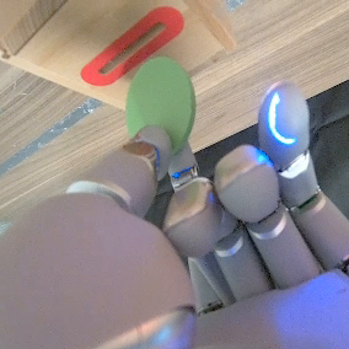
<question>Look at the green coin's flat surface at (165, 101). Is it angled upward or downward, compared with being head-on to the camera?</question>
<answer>Upward.</answer>
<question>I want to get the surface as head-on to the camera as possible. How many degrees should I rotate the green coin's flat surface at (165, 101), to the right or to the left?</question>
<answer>Turn it 34 deg to the right.</answer>
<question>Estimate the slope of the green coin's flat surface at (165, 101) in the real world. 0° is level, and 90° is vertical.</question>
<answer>89 deg.</answer>
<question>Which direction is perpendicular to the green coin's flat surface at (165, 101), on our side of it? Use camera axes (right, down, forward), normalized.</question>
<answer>[-0.52, -0.15, -0.84]</answer>
